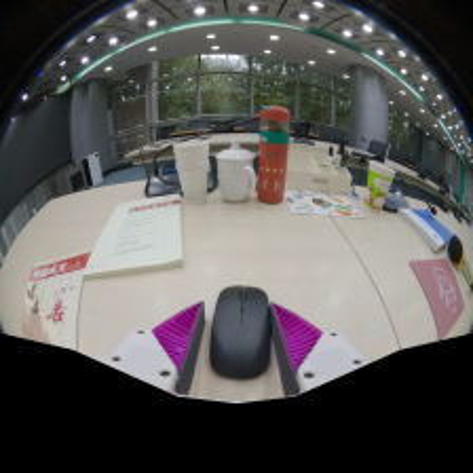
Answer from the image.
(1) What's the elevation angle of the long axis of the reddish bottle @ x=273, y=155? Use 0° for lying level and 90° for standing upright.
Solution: 86 deg
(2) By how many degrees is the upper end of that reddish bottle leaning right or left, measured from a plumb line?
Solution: 0 deg
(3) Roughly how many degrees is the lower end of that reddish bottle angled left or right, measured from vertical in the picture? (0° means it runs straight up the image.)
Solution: left by 4 deg
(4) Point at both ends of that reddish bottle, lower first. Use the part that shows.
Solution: x=269, y=203 and x=276, y=107
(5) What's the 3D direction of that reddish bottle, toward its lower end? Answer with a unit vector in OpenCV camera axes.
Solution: x=-0.02, y=0.84, z=0.54
